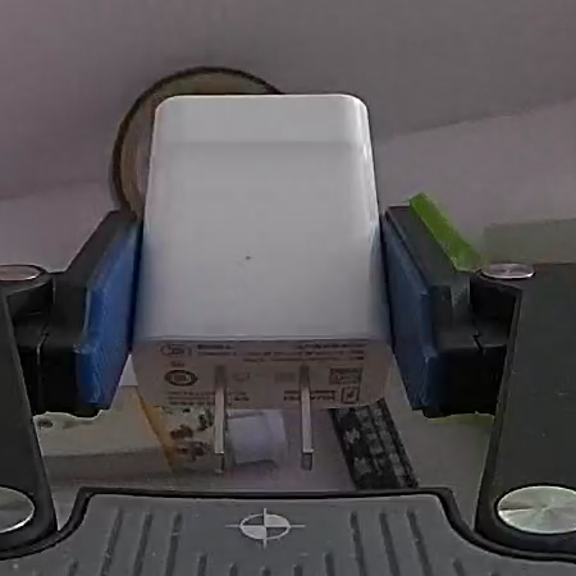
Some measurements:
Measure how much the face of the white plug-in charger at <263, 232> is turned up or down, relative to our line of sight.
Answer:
Up by 37°.
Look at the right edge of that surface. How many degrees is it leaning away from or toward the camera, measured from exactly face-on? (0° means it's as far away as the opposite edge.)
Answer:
Toward the camera by 3°.
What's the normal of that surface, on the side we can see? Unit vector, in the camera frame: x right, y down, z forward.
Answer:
(-0.02, -0.55, -0.83)
